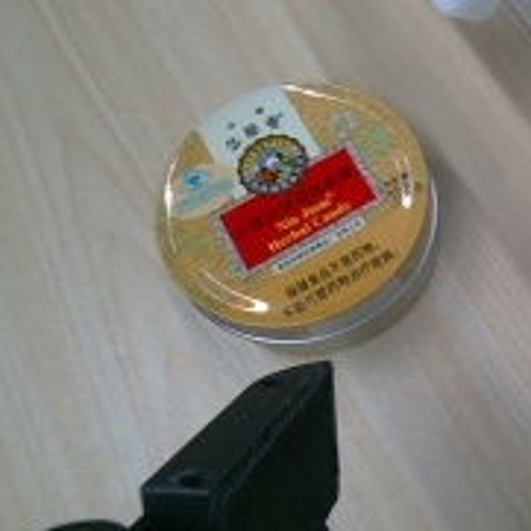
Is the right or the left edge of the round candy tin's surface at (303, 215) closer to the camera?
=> right
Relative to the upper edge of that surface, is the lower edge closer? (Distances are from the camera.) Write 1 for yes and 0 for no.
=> 1
